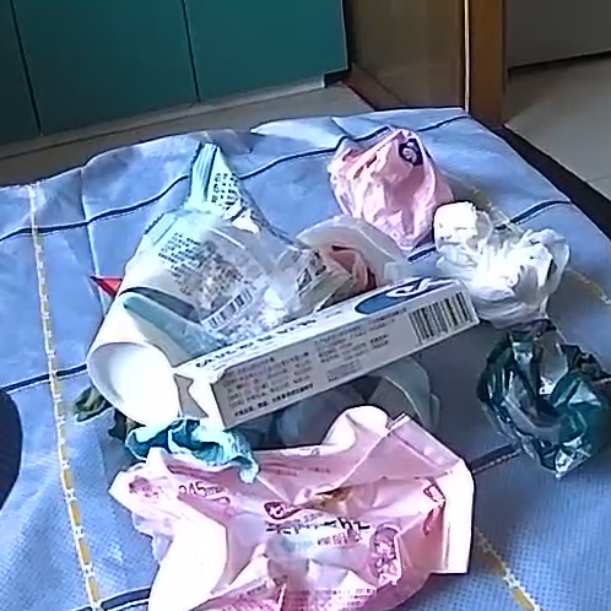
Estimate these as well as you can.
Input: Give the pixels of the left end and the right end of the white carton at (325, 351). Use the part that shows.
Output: (180, 406) and (469, 292)
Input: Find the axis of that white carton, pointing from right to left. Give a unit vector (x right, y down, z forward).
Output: x=-0.83, y=0.29, z=-0.47
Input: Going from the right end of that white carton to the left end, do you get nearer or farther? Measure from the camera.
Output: Nearer.
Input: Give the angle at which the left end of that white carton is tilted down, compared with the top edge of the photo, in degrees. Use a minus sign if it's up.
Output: 21
